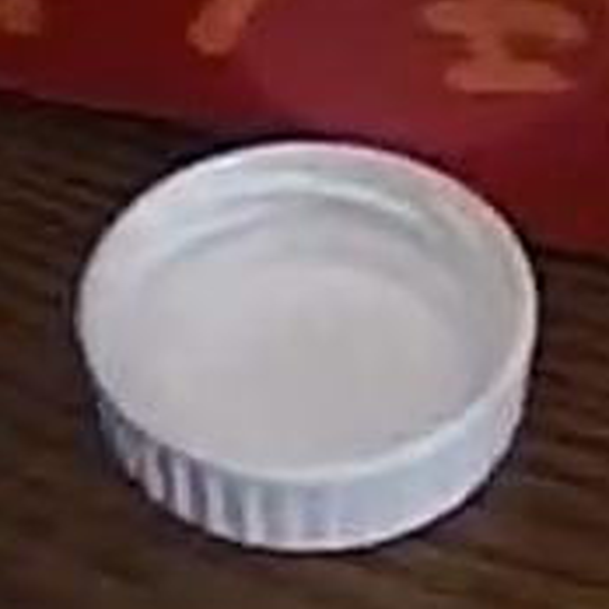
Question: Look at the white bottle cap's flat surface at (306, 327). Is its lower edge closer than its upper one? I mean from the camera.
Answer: Yes

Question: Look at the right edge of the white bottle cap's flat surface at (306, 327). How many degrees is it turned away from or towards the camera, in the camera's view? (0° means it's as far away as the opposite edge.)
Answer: Towards by 2°

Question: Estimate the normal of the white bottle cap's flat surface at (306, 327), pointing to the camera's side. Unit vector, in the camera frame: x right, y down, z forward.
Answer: x=-0.02, y=-0.58, z=-0.82

